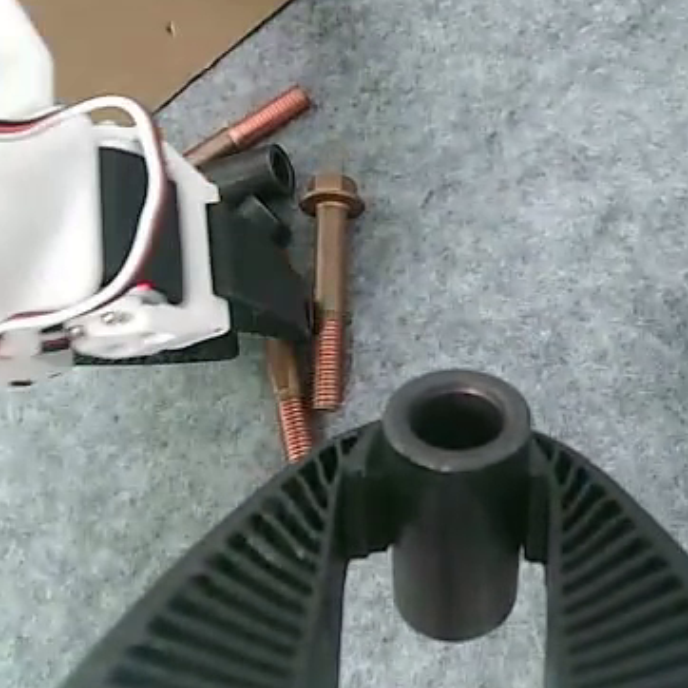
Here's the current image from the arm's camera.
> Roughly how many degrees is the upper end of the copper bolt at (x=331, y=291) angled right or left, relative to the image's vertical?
right by 1 deg
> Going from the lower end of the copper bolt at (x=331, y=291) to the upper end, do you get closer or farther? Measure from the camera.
farther
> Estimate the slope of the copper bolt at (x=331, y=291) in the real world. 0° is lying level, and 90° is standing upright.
5 deg
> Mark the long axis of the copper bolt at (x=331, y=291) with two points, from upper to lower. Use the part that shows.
(x=332, y=173) and (x=330, y=409)
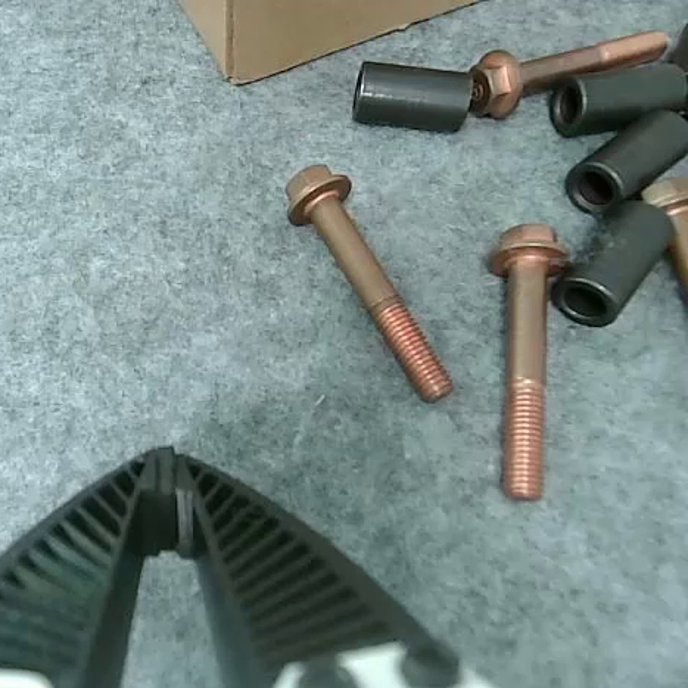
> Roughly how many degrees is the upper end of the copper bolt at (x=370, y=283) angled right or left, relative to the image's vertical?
left by 32 deg
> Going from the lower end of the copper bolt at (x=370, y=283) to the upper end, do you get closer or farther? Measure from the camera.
farther
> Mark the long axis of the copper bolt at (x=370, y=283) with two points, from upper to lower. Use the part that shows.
(x=300, y=171) and (x=441, y=397)
